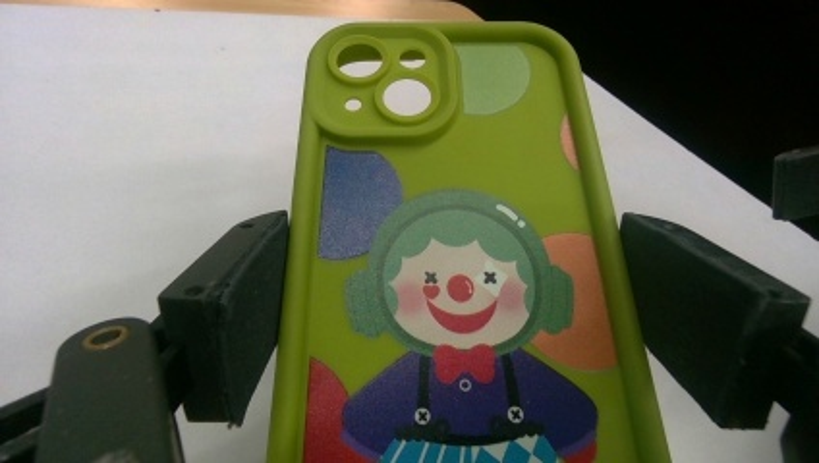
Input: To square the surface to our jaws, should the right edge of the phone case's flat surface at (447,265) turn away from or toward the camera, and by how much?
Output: 0 degrees.
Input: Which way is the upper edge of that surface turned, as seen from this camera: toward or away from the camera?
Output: Away.
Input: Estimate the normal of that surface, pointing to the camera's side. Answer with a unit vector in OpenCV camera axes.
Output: [0.01, -0.39, -0.92]
